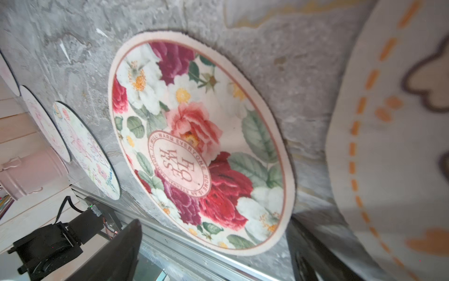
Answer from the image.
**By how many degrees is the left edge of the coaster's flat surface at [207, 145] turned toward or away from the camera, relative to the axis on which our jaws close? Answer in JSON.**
{"direction": "away", "degrees": 31}

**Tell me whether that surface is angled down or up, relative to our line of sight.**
Down.

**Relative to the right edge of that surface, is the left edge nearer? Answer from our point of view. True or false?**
False.

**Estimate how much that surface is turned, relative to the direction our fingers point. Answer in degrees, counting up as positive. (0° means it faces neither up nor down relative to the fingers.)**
-4

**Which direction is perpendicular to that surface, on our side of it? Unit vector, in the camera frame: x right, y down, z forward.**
[-0.48, 0.44, -0.76]

